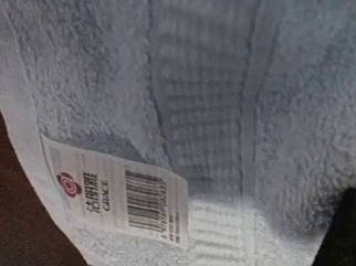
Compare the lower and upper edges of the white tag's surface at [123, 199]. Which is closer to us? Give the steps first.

Normal (right, down, forward): x=-0.19, y=0.47, z=-0.86
Result: The upper edge

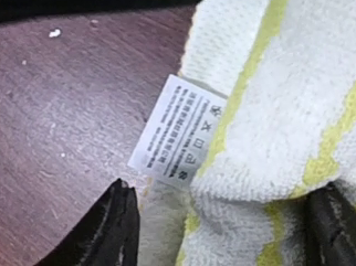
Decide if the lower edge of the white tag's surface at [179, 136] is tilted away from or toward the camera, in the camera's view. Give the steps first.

Normal (right, down, forward): x=-0.35, y=0.15, z=-0.93
Result: Away from the camera

